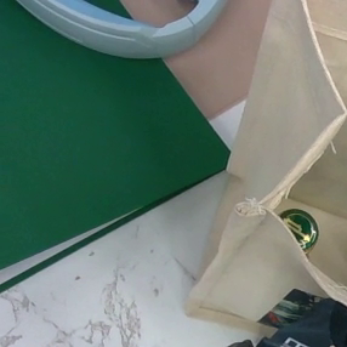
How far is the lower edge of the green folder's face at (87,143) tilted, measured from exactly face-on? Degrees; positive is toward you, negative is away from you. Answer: 29
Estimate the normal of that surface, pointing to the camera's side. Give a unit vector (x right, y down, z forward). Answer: (0.19, -0.44, -0.87)
